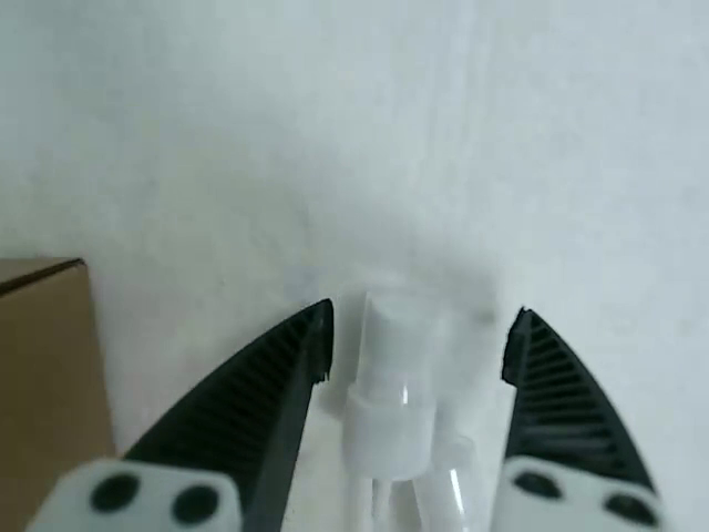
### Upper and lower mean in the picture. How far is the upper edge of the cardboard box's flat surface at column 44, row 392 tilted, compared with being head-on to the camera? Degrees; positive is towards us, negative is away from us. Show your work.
Normal (right, down, forward): [0.99, -0.09, 0.09]
Result: -7

